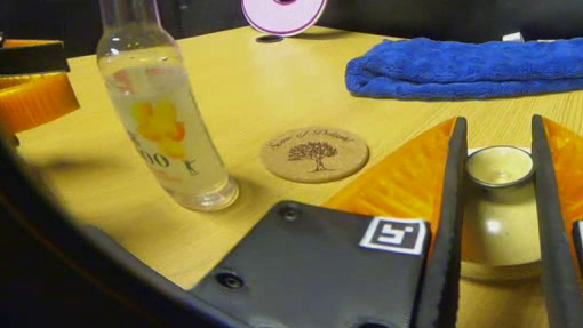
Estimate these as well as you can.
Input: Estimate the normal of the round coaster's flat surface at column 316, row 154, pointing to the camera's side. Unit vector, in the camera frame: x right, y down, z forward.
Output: [-0.22, -0.81, -0.55]
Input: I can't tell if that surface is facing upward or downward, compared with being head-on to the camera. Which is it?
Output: Upward
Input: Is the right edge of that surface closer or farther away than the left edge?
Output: Closer
